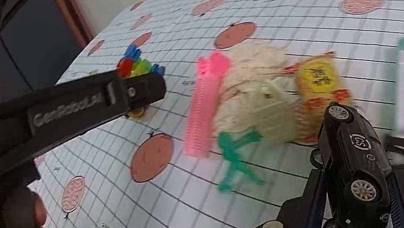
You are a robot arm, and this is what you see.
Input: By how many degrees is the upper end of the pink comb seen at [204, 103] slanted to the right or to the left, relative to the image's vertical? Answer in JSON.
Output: {"direction": "right", "degrees": 10}
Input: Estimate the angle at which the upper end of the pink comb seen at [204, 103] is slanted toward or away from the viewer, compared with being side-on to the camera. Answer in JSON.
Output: {"direction": "away", "degrees": 21}
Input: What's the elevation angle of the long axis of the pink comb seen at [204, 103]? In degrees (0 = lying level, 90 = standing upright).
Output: 18°
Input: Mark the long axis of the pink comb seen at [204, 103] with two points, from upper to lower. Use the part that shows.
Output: [215, 50] and [196, 157]
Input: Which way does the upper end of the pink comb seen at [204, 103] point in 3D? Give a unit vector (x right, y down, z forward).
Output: [0.17, -0.93, 0.31]
